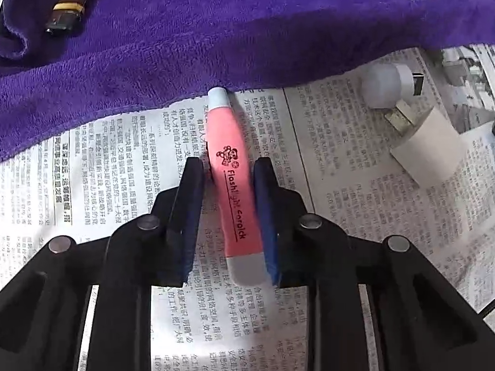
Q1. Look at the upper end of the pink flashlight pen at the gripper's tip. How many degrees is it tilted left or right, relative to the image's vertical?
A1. left by 10 degrees

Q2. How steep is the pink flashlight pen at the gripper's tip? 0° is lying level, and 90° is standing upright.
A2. 1 degree

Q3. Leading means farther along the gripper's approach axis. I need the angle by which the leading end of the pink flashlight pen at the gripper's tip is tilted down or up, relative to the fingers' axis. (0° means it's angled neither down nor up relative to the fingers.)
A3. up by 49 degrees

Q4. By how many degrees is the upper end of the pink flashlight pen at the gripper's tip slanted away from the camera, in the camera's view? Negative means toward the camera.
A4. 8

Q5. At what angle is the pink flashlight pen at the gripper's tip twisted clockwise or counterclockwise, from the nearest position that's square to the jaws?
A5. counterclockwise by 12 degrees

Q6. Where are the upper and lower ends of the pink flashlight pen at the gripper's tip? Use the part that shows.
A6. column 217, row 87 and column 251, row 286

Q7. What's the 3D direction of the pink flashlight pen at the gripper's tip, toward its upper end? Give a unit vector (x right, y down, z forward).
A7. x=-0.18, y=-0.98, z=0.12

